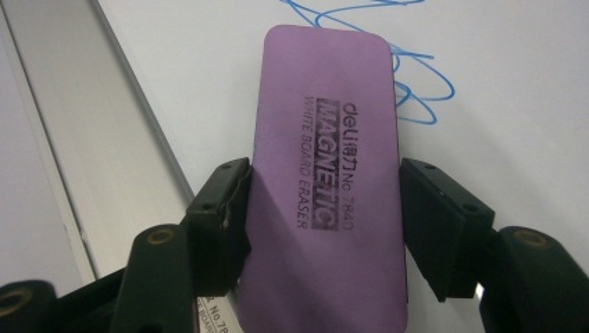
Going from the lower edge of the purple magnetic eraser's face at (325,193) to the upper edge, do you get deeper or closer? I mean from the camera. deeper
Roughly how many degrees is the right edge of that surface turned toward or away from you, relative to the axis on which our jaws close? away from me by 1 deg
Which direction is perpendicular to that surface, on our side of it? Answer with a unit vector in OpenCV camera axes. [0.02, -0.29, -0.96]
